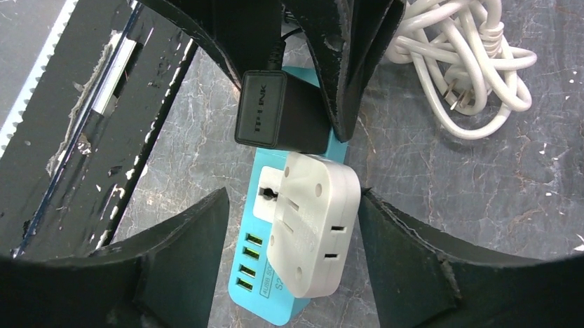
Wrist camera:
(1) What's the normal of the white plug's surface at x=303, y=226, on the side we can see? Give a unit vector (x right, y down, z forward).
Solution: (-0.88, -0.12, -0.47)
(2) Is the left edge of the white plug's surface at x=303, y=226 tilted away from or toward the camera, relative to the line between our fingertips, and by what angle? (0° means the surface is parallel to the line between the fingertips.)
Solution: 60° away
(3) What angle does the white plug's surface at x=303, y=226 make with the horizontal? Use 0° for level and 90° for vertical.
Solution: 57°
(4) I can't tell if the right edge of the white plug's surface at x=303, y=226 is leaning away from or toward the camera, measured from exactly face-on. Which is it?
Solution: Toward
